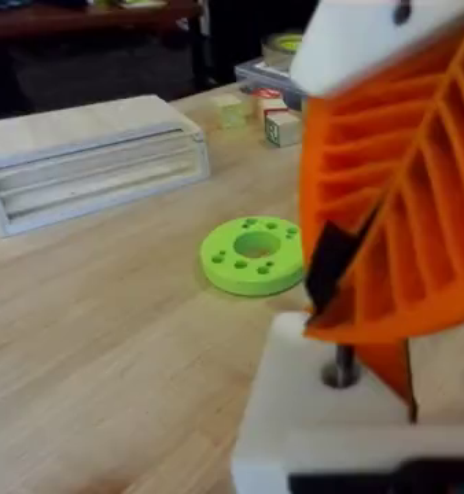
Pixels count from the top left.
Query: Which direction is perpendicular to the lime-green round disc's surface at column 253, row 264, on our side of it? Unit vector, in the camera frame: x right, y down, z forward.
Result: x=-0.10, y=-0.79, z=-0.61
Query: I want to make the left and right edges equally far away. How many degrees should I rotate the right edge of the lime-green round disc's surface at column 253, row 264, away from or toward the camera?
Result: turn it away from the camera by 7 deg
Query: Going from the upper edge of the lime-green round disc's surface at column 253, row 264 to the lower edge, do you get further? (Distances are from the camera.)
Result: no
